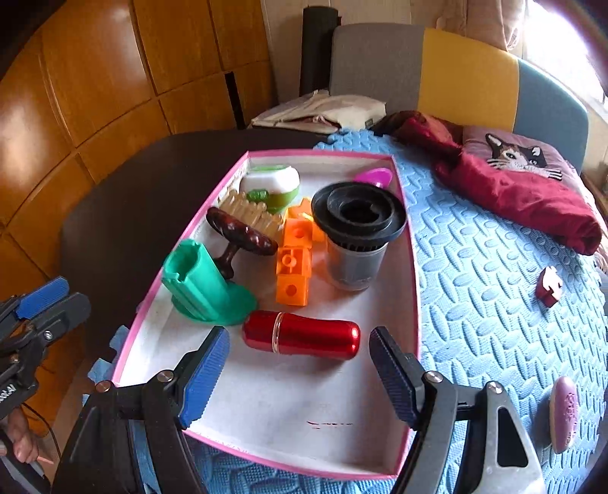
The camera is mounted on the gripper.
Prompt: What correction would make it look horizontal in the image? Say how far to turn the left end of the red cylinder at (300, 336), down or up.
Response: turn it down by 7 degrees

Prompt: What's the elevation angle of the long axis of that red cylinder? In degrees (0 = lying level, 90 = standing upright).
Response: 2 degrees

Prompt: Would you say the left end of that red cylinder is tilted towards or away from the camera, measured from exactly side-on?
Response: away

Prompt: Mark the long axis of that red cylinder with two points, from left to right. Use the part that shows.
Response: (242, 328) and (360, 342)

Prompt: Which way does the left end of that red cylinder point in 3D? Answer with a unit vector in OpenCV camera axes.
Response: (-0.98, -0.06, 0.16)

